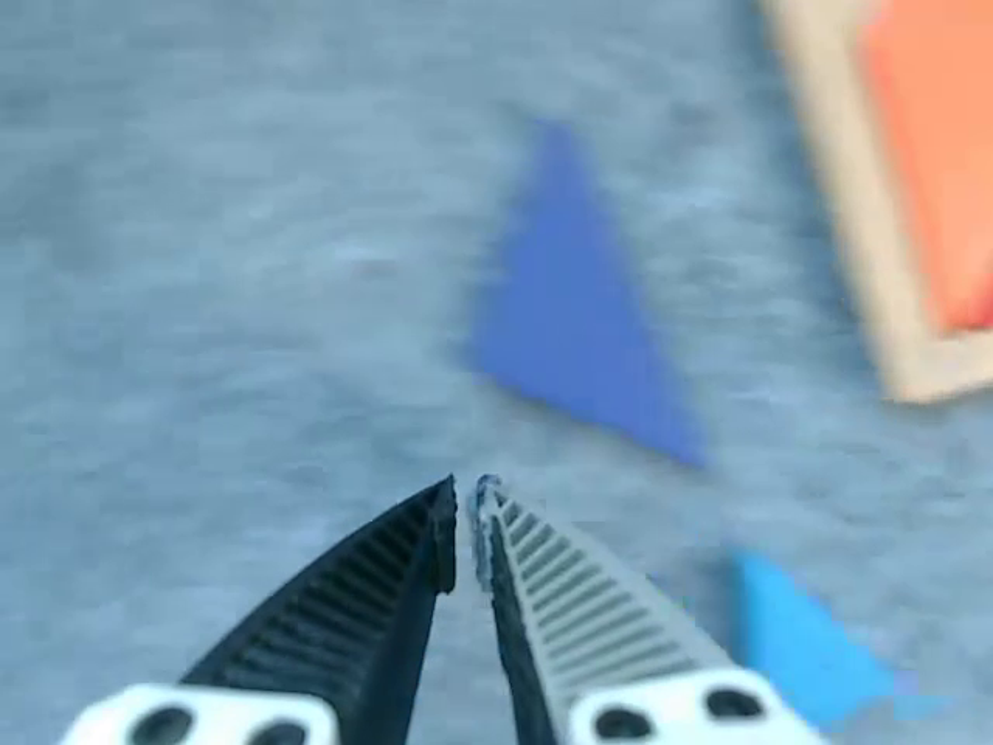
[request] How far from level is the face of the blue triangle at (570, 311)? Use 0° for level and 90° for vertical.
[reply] 1°
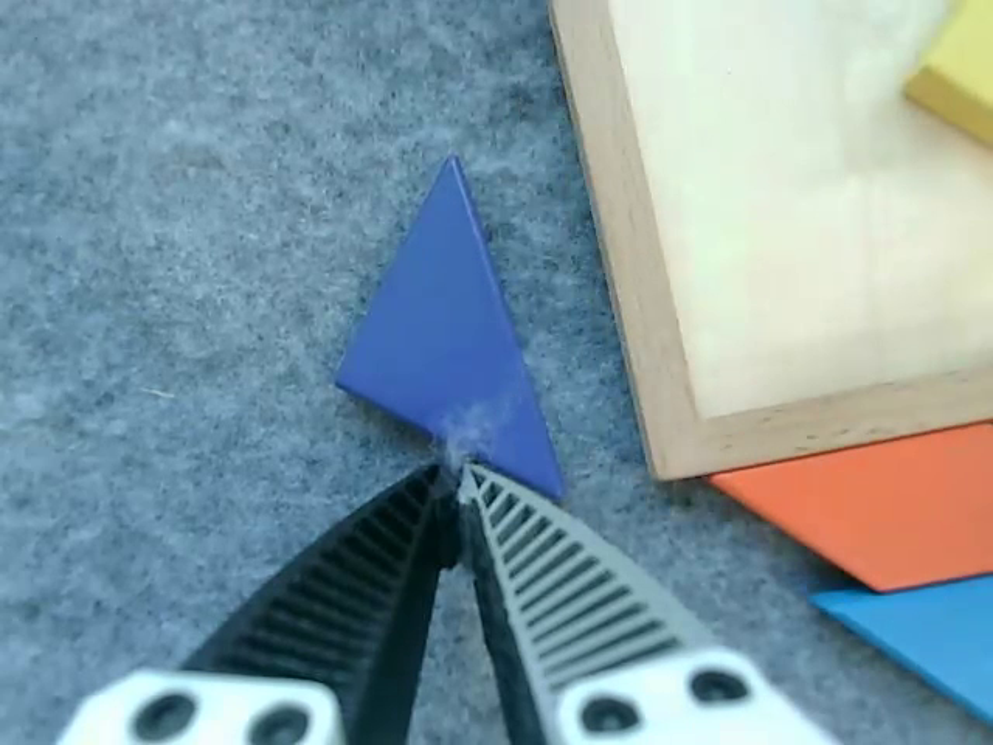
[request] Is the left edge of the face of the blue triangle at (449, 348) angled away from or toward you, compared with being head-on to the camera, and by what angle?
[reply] 7° away
